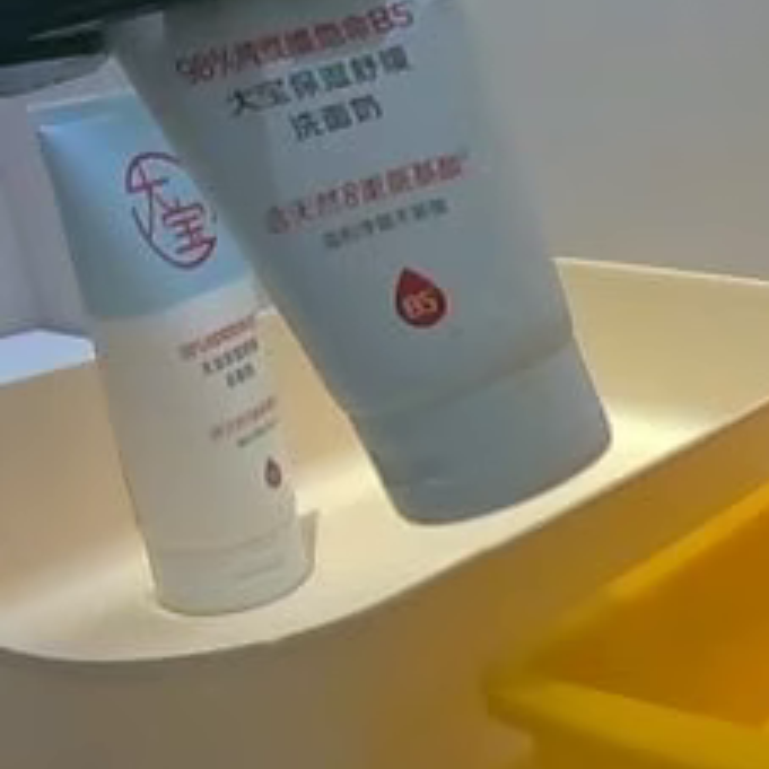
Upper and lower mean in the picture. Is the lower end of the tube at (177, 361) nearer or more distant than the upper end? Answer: more distant
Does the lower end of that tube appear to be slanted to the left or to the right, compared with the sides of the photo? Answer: right
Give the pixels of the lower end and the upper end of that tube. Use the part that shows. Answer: (249, 605) and (98, 96)
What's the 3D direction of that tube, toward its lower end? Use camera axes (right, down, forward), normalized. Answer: [0.18, 0.94, 0.30]
